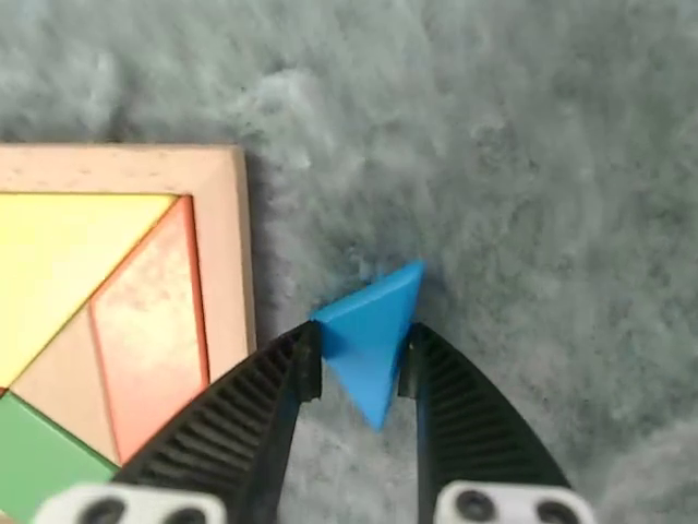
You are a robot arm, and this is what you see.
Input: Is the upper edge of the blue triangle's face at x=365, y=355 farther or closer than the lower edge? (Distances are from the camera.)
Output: Closer.
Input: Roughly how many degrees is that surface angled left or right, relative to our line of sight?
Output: Left by 9°.
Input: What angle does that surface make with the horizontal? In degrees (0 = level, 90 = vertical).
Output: 7°.
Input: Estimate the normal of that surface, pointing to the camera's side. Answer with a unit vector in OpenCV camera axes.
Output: (-0.17, 0.34, -0.92)
